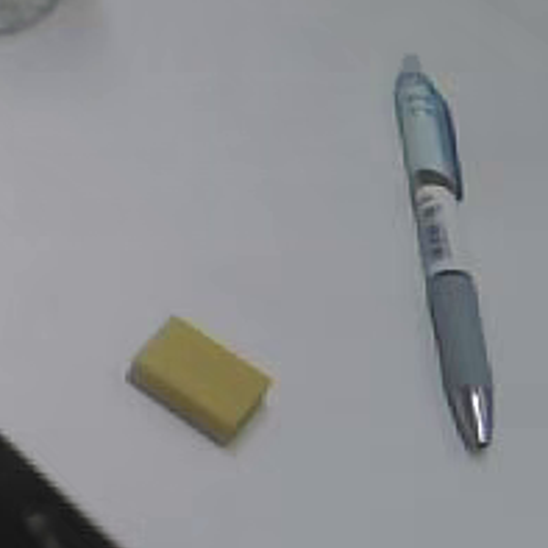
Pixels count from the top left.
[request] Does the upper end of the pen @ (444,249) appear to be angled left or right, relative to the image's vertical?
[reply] Left.
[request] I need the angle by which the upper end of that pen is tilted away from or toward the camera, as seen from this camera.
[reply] Away by 38 degrees.
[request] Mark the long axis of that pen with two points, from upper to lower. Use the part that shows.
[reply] (413,56) and (476,449)
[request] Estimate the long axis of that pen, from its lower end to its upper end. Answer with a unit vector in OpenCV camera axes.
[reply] x=-0.03, y=-0.80, z=0.60
